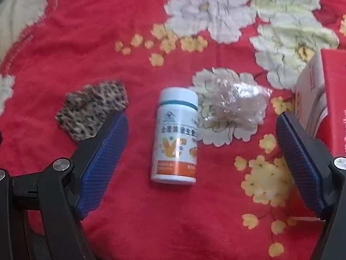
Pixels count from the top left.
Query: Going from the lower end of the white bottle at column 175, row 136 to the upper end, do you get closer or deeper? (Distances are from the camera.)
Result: deeper
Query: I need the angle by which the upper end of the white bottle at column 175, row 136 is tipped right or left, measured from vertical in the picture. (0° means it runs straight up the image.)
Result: right by 5°
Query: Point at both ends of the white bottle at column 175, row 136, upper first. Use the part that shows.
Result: column 180, row 87 and column 171, row 184
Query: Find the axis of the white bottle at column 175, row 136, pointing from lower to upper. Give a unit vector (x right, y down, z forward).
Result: [0.10, -0.95, 0.30]
